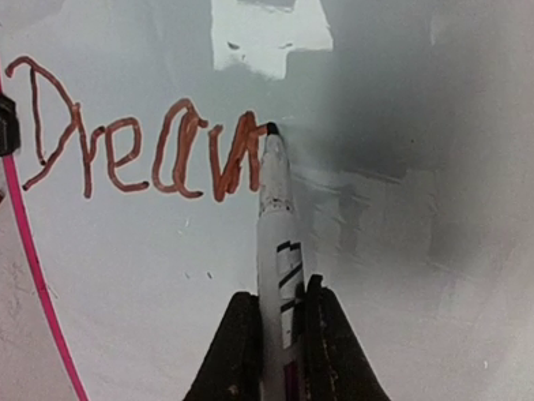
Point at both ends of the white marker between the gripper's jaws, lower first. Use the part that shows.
<282, 400> and <277, 123>
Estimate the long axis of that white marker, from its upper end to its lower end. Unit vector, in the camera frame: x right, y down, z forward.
(-0.01, 0.67, -0.74)
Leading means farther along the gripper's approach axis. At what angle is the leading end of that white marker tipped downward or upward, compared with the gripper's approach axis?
1 deg upward.
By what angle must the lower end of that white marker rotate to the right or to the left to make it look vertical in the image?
Turn it 1 deg to the left.
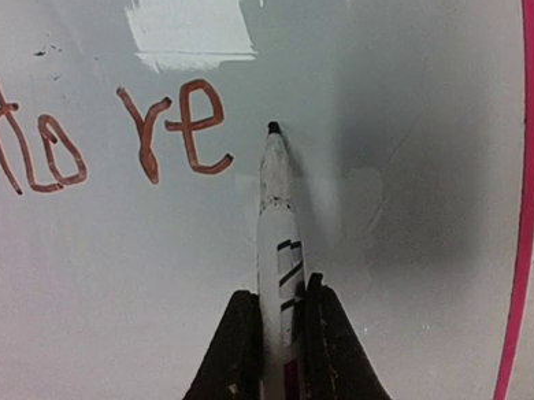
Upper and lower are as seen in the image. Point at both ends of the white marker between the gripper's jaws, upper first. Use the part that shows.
<275, 122> and <284, 399>
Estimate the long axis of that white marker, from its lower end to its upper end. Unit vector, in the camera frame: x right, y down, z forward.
(0.00, -0.58, 0.81)
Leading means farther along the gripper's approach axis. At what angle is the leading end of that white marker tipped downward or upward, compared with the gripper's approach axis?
6 deg downward.
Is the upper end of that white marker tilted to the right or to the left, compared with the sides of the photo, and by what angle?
2 deg to the left.
